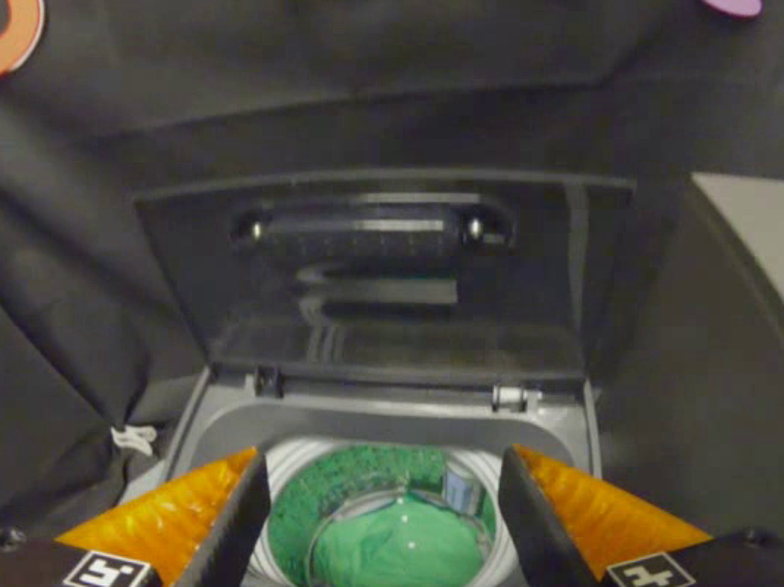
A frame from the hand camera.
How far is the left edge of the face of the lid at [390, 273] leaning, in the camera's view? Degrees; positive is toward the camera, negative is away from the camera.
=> -7
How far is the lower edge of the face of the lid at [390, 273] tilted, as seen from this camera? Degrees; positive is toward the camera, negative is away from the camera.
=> -34
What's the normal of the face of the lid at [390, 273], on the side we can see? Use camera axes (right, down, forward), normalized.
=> (-0.10, 0.59, -0.80)
